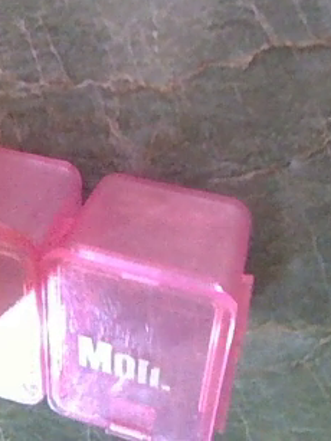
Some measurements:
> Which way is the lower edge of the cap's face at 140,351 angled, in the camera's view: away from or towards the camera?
away
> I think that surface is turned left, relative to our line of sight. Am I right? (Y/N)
Y
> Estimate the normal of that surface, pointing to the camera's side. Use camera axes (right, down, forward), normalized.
x=-0.22, y=0.57, z=-0.79
